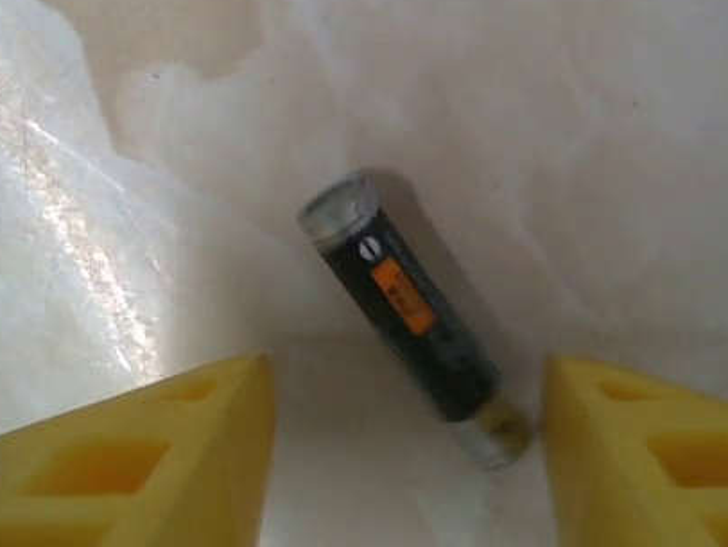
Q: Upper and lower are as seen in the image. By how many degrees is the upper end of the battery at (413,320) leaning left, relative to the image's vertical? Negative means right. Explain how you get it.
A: Ends: upper (321,192); lower (515,460)
Result: 36
